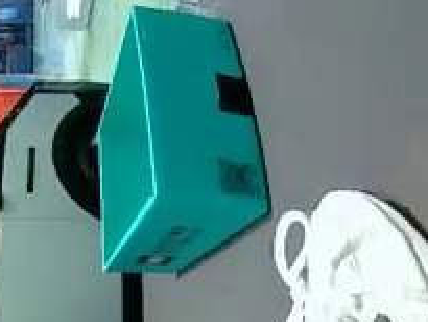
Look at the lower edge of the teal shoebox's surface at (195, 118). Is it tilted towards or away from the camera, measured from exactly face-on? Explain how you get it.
Normal (right, down, forward): x=0.38, y=-0.43, z=-0.82
Result: towards the camera
